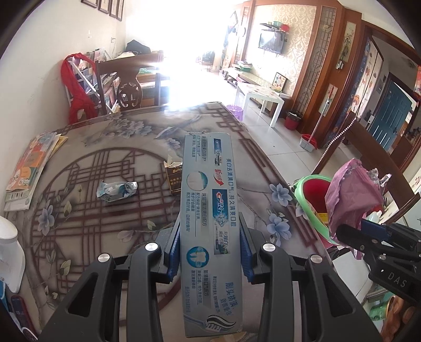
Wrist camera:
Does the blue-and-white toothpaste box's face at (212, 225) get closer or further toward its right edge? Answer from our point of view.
Further.
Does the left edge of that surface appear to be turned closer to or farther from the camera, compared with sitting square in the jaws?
Closer to the camera.
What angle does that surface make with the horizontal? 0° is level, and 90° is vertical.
20 degrees.
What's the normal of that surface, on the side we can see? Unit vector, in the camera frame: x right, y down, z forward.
x=0.16, y=-0.40, z=-0.90
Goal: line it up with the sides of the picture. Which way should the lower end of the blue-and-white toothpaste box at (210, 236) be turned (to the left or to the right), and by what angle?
Turn it 3 degrees to the left.
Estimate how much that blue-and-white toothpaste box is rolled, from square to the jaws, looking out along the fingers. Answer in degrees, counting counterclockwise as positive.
4
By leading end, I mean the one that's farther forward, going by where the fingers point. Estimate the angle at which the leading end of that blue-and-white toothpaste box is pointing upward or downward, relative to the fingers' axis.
53 degrees upward.
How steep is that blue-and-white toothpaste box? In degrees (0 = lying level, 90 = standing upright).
20 degrees.
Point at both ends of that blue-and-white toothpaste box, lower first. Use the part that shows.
(216, 336) and (204, 132)
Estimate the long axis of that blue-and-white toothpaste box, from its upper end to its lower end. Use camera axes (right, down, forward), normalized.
x=0.06, y=0.91, z=-0.40
